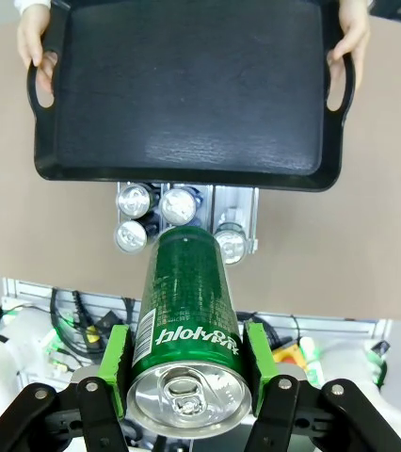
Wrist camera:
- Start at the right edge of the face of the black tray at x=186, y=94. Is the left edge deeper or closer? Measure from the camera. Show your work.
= Normal (right, down, forward): (-0.12, 0.17, -0.98)
Result: deeper
